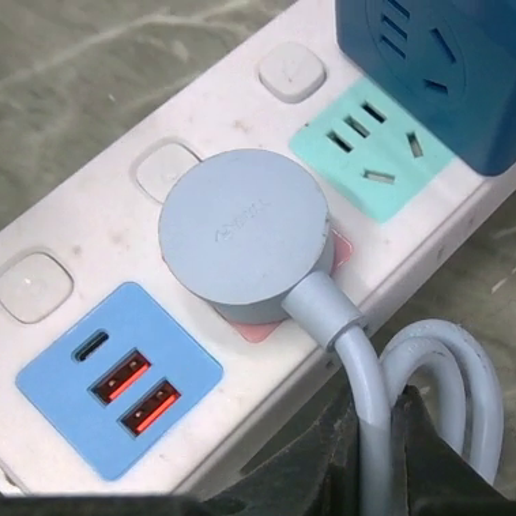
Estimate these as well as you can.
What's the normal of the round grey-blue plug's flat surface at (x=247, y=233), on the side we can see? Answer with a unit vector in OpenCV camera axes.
x=-0.18, y=-0.36, z=-0.91
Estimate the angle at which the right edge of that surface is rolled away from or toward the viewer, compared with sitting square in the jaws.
3° away from the viewer
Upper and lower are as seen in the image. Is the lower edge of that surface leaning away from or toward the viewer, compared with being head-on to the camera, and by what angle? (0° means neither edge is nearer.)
24° toward the viewer
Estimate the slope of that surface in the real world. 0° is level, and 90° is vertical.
8°
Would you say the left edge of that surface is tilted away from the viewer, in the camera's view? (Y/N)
Y
